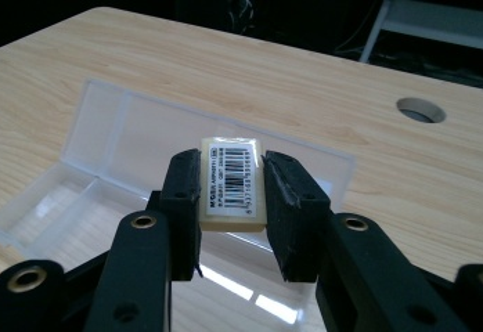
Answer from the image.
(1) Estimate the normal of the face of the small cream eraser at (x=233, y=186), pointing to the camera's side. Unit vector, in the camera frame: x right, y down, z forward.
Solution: (0.10, -0.56, -0.82)
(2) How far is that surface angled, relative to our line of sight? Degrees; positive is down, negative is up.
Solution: -31
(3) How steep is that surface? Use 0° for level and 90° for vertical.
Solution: 10°
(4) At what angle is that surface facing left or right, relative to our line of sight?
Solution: 5° right
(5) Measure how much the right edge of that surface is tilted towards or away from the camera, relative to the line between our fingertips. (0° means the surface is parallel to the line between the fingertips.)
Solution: 0°
